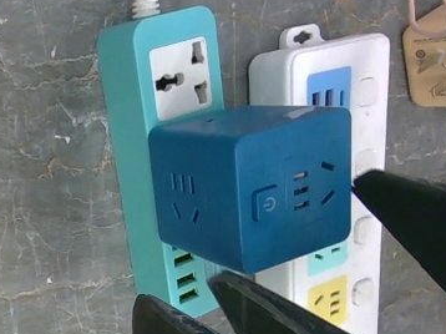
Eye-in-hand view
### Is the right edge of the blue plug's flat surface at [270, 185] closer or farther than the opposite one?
farther

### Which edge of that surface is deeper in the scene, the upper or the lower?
lower

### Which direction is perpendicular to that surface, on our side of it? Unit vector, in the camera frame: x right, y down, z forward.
(0.66, 0.12, -0.74)

